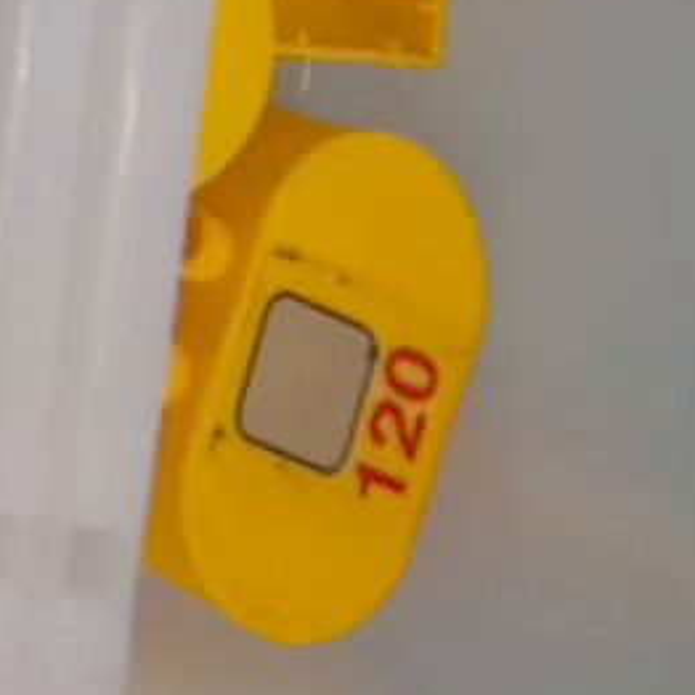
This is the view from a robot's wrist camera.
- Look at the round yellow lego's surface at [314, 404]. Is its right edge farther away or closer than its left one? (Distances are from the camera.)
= farther away
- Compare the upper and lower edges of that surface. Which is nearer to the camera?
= the upper edge
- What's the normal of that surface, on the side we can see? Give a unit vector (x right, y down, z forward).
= x=0.71, y=0.23, z=-0.66
